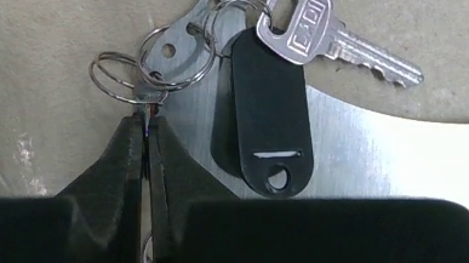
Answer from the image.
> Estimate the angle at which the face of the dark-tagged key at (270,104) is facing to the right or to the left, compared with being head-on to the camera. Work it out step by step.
Normal (right, down, forward): x=0.20, y=-0.02, z=-0.98
Result: 15° right
